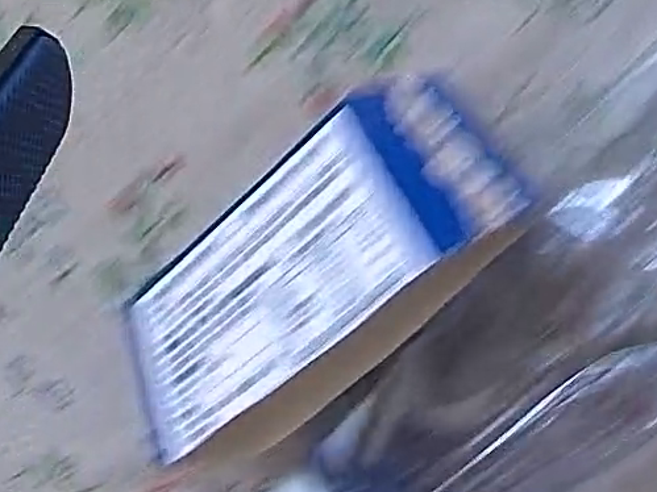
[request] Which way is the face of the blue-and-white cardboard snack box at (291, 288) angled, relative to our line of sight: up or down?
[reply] up
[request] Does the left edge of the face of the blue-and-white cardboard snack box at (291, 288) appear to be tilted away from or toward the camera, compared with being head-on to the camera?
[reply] away from the camera
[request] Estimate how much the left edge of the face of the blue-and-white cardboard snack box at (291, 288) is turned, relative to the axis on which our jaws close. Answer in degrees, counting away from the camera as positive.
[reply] 38
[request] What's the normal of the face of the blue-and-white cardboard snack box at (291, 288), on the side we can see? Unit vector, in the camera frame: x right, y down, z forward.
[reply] x=-0.65, y=-0.26, z=-0.71
